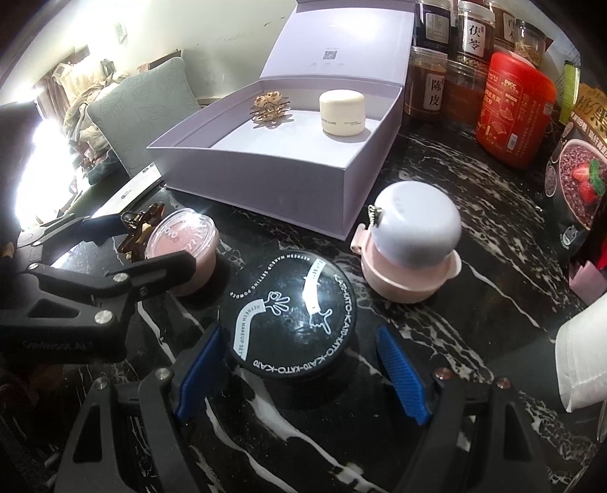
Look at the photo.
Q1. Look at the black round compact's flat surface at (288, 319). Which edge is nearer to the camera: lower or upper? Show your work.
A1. Normal (right, down, forward): (-0.11, -0.60, -0.79)
Result: Lower

